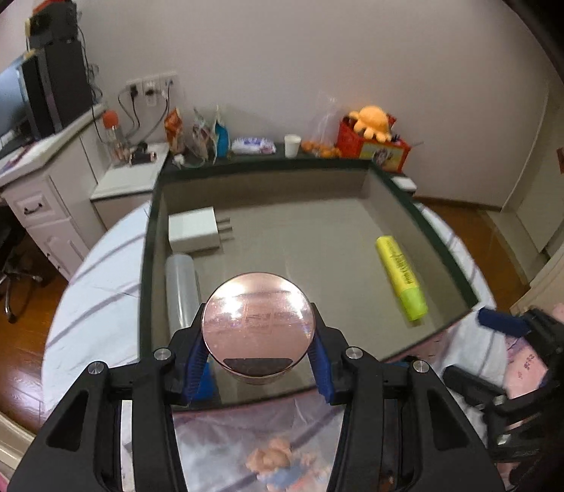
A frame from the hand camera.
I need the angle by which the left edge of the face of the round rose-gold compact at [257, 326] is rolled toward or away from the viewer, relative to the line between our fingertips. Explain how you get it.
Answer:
Normal (right, down, forward): (0.07, -0.54, -0.84)
Line between the fingertips: (0.99, 0.01, 0.13)
Result: 2 deg away from the viewer
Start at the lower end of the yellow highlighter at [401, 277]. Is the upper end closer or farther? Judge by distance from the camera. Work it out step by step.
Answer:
Ends: upper [382, 235]; lower [418, 321]
Axis, lower to upper (right, down, forward): (-0.12, -0.75, 0.65)
Result: farther
